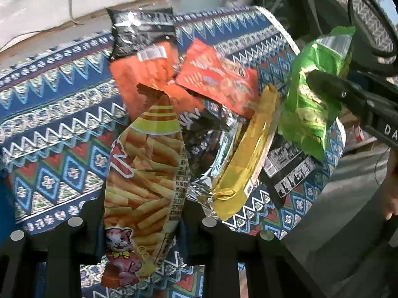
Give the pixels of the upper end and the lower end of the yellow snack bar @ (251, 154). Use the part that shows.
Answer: (275, 87) and (218, 217)
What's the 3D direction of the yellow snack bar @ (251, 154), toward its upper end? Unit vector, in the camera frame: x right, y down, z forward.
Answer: x=0.49, y=-0.76, z=0.43
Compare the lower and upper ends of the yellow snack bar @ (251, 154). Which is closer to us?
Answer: lower
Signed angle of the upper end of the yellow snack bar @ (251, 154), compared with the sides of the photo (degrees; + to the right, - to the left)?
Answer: 24
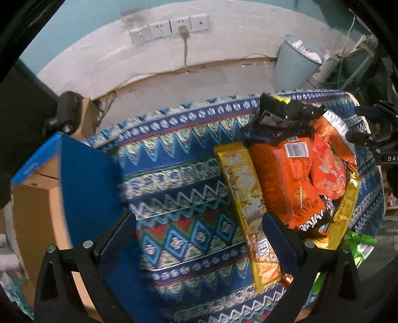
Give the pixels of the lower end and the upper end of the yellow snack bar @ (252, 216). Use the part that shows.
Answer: (267, 290) and (229, 141)
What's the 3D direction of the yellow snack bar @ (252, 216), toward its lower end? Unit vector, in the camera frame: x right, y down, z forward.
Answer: x=0.26, y=0.93, z=-0.26
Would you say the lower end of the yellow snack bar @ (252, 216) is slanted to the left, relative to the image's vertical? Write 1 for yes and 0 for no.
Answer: 0
